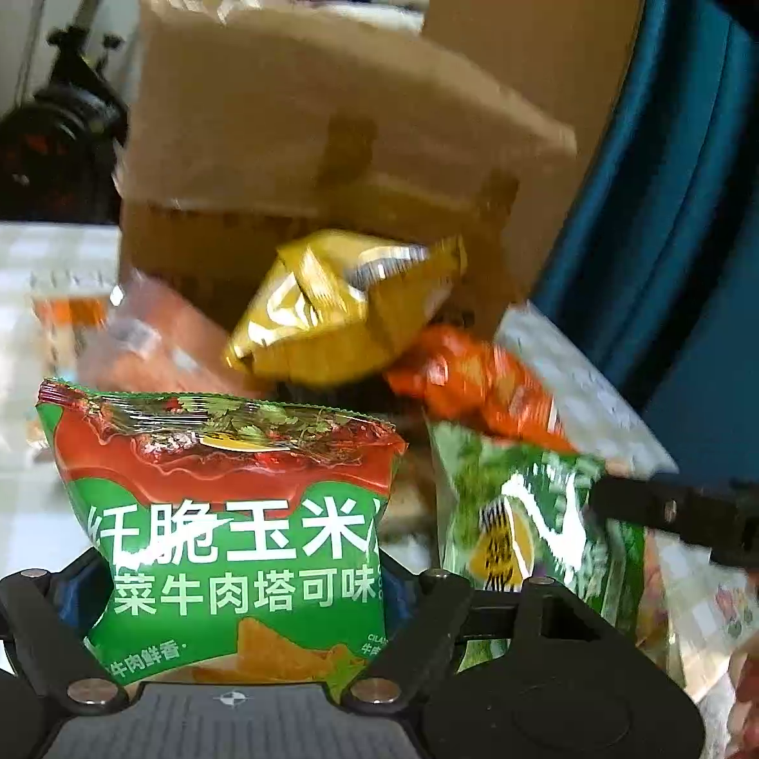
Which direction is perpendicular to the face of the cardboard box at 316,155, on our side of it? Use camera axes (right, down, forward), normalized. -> (0.29, 0.63, -0.72)
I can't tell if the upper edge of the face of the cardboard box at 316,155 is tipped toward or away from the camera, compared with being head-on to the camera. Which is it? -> Toward the camera
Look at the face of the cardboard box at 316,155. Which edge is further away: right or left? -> The right edge
